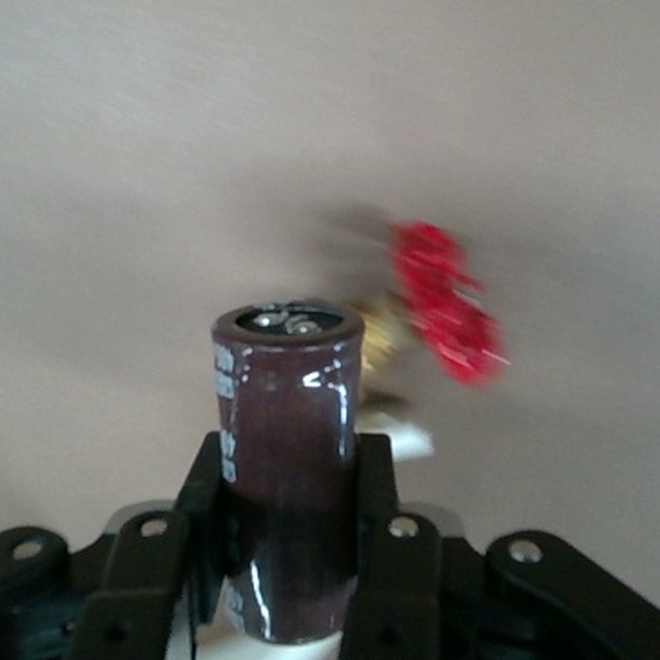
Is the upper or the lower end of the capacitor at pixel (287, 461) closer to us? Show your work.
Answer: Ends: lower (293, 643); upper (282, 302)
Axis, upper to lower (right, down, forward): [0.02, 0.96, 0.27]
Result: upper
